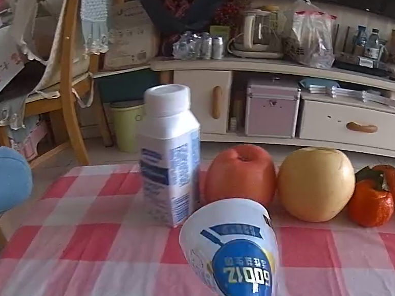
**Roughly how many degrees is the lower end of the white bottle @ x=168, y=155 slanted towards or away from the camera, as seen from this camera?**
22 degrees away

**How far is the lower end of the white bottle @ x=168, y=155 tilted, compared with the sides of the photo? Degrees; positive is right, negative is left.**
4

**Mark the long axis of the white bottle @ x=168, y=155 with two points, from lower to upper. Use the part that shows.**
x=175, y=226 and x=165, y=84

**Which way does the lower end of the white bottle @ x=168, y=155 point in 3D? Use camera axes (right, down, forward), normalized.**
(0.04, 0.94, 0.34)

